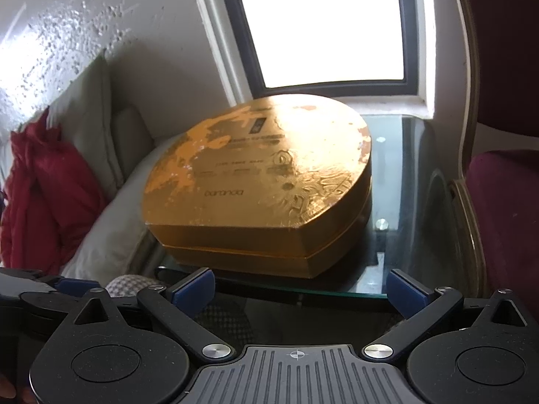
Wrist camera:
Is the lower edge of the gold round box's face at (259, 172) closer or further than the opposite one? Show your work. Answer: Normal (right, down, forward): (-0.28, -0.66, -0.69)
Result: Closer.
